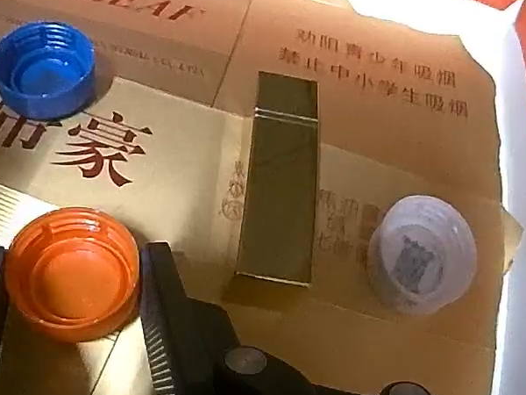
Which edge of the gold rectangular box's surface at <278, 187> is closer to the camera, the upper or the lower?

the lower edge

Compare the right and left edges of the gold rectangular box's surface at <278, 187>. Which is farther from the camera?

the right edge

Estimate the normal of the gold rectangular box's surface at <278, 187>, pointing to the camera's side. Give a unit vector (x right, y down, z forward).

x=0.21, y=-0.47, z=-0.86

